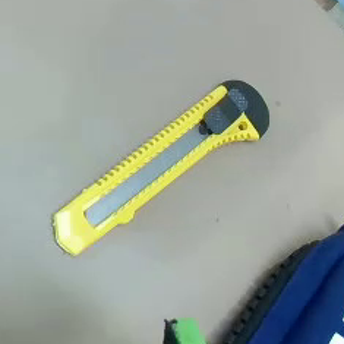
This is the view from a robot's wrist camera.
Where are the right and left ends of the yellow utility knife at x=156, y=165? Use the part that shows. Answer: x=255, y=88 and x=56, y=240
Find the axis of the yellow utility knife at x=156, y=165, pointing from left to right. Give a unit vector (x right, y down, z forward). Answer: x=0.71, y=-0.55, z=0.43
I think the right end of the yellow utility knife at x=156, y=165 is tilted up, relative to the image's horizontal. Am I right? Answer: Yes
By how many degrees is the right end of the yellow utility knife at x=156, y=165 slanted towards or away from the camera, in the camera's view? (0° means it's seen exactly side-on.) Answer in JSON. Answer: {"direction": "away", "degrees": 26}
